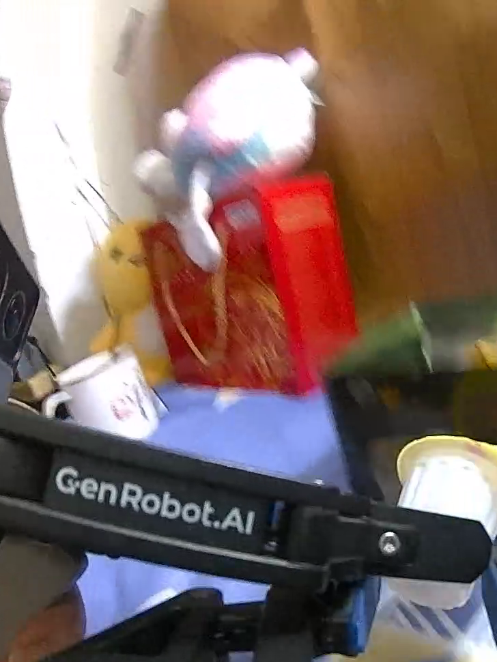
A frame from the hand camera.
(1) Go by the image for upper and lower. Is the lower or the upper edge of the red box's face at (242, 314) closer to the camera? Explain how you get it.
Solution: Normal (right, down, forward): (-0.69, 0.30, -0.66)
Result: The upper edge.
